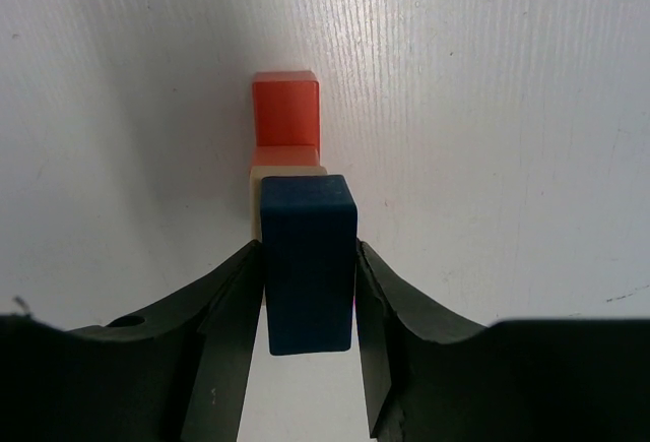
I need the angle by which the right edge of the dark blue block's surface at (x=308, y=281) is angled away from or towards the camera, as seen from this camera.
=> 1° away
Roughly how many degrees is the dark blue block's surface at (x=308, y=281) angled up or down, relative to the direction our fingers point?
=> 27° up
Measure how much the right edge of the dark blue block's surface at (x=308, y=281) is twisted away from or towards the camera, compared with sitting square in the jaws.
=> 3° away
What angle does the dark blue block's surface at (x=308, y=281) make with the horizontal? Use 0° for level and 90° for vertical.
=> 4°
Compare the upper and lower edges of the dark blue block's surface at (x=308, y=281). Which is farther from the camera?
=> lower
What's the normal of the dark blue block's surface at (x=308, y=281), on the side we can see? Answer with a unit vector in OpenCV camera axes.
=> (0.05, 0.44, -0.90)
